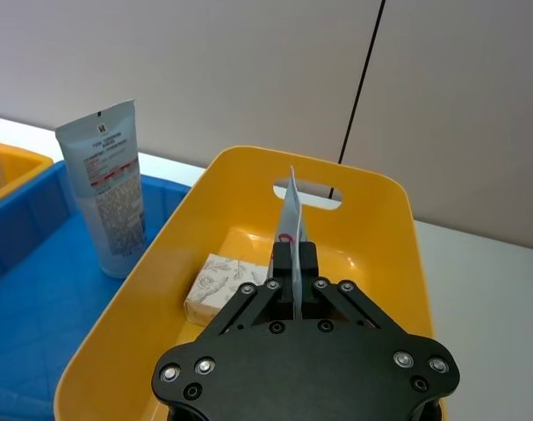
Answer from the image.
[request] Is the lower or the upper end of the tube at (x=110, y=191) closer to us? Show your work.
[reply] Ends: upper (x=90, y=100); lower (x=128, y=277)
Axis, lower to upper (right, down, forward): [0.11, -0.77, -0.63]
Result: upper
